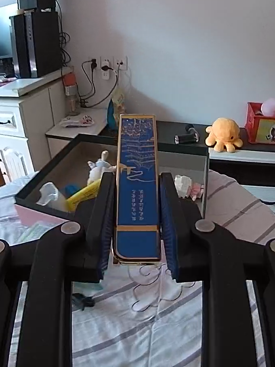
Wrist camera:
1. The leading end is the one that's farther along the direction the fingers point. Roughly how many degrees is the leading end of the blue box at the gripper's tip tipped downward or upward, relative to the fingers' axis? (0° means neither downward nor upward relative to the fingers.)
28 degrees up.
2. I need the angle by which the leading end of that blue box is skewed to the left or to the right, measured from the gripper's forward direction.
1 degree right.
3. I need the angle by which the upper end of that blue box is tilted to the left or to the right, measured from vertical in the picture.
1 degree right.
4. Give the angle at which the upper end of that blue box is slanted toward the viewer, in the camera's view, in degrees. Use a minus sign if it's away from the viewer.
-35
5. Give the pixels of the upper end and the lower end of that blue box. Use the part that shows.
(138, 114) and (136, 263)
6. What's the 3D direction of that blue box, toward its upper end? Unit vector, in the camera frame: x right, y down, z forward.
(0.01, -0.84, 0.54)
